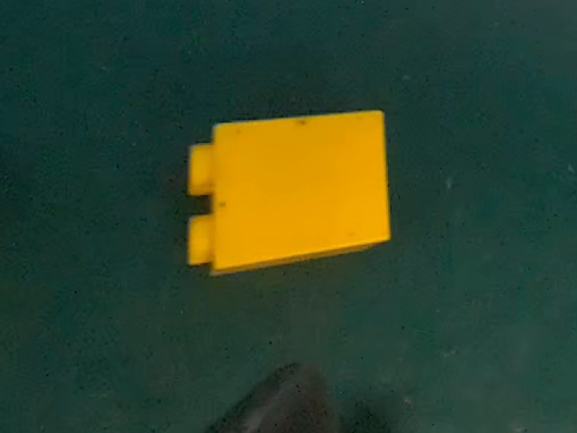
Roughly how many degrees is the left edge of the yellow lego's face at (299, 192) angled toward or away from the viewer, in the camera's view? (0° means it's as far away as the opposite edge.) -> toward by 7 degrees
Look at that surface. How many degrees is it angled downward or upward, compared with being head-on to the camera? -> up by 8 degrees
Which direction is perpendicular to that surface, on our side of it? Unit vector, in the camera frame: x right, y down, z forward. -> [0.11, -0.11, -0.99]
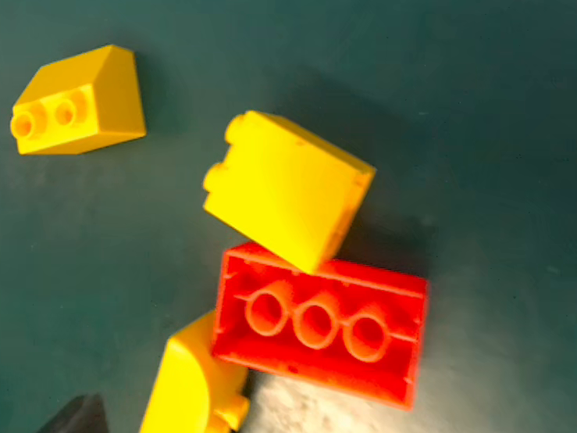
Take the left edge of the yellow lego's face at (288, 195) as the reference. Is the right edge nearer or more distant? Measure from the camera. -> nearer
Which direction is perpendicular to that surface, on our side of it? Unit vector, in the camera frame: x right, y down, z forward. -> [-0.24, 0.07, -0.97]
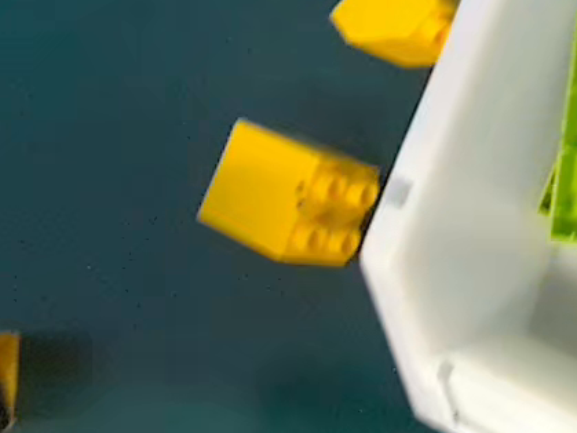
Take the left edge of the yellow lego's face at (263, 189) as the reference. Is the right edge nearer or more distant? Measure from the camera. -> nearer
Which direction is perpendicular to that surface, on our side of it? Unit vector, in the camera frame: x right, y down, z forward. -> [-0.62, -0.17, -0.77]
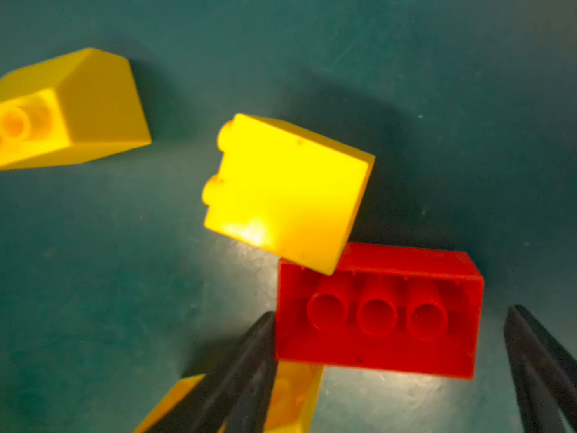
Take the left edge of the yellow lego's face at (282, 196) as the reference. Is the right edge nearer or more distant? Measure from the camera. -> nearer
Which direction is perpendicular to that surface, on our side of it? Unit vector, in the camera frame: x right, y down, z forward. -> [-0.33, 0.23, -0.92]
